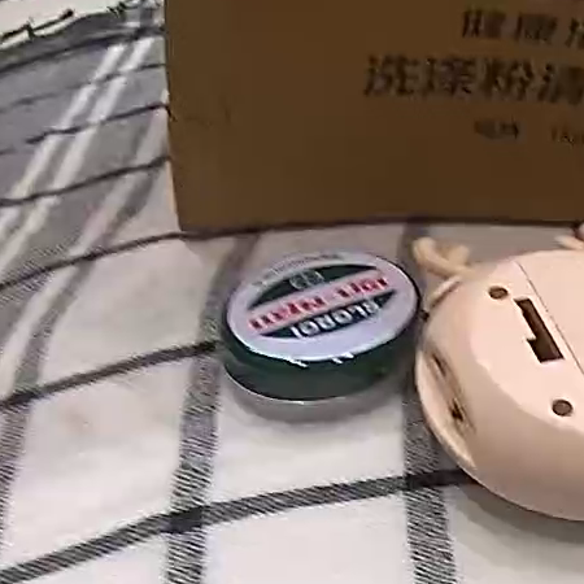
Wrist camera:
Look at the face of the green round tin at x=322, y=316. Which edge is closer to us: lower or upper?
the lower edge
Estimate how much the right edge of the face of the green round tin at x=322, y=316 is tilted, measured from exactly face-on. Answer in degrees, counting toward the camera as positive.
4
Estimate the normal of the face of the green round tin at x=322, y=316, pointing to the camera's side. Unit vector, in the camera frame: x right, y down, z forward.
[-0.07, -0.78, -0.62]
